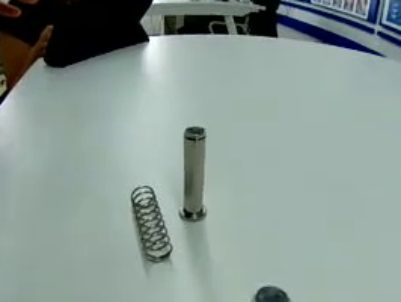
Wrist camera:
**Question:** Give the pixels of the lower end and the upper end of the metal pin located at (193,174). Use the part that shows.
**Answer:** (193,221) and (194,127)

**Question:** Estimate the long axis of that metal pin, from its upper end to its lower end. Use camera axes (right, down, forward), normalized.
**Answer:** [-0.03, 0.85, 0.53]

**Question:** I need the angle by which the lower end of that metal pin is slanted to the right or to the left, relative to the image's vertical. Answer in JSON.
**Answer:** {"direction": "left", "degrees": 1}

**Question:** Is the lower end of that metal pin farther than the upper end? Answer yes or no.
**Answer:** Yes.

